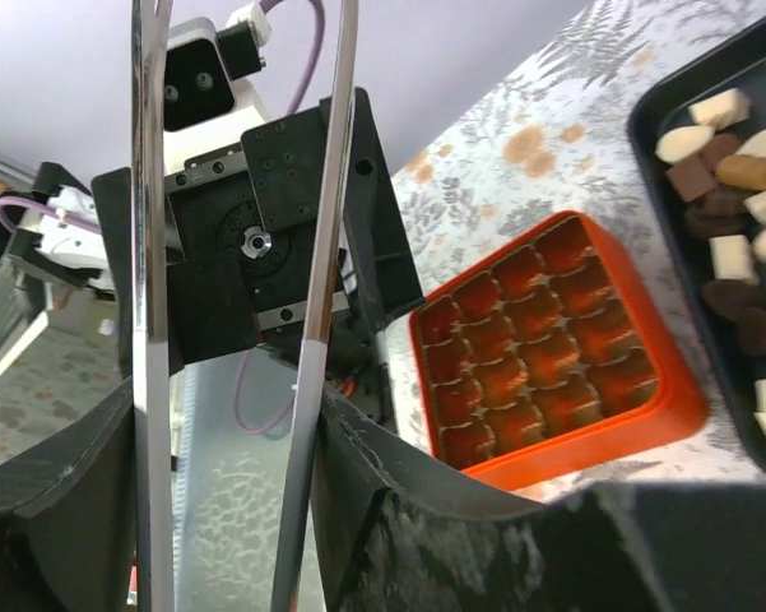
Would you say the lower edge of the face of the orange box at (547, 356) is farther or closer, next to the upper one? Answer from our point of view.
closer

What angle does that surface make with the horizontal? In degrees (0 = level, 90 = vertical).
3 degrees

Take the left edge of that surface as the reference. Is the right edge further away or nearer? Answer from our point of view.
nearer

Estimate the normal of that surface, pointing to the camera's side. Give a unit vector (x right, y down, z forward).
x=-0.66, y=-0.36, z=-0.66

